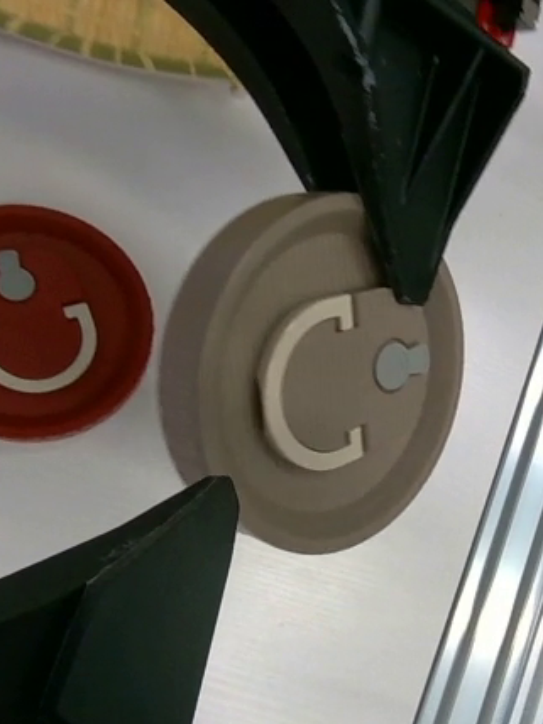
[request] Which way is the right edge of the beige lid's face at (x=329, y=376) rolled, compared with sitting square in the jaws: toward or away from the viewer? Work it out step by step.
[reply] Normal (right, down, forward): (0.56, 0.12, -0.82)
Line between the fingertips: (0.98, -0.01, -0.21)
Result: Away from the viewer
